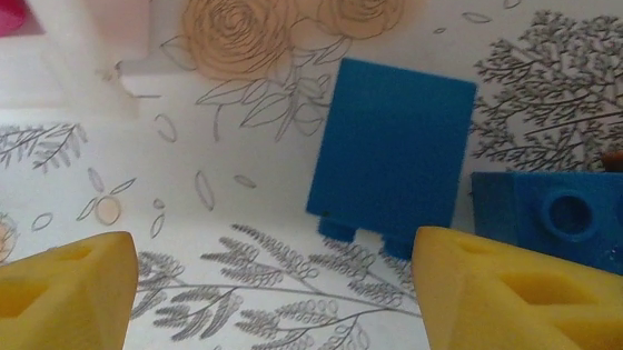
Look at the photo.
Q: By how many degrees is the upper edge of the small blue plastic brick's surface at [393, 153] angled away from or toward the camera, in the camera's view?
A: toward the camera by 2 degrees
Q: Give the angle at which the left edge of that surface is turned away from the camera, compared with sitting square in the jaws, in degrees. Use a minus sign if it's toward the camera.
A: 13
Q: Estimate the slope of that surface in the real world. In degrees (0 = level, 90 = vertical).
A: 4 degrees
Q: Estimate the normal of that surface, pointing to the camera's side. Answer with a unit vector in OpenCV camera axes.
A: x=-0.13, y=0.08, z=-0.99
